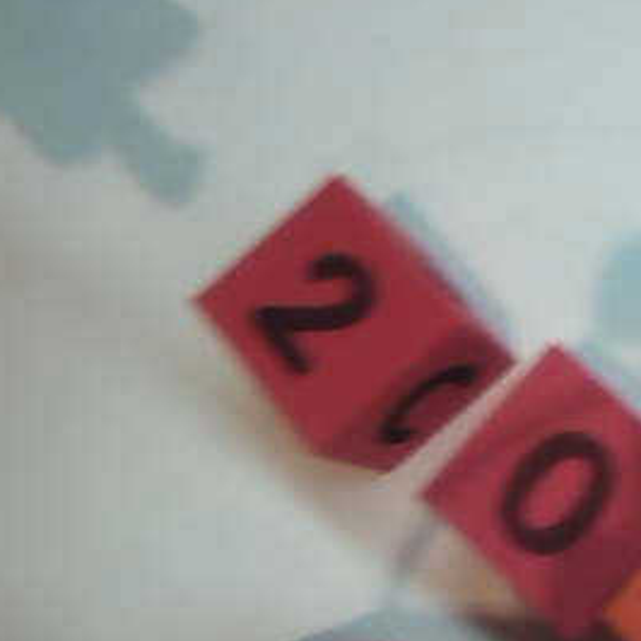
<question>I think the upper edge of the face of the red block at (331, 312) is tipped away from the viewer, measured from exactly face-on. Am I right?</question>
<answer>yes</answer>
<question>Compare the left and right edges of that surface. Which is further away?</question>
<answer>left</answer>
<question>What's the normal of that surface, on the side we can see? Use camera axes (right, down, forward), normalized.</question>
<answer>x=-0.40, y=-0.22, z=-0.89</answer>
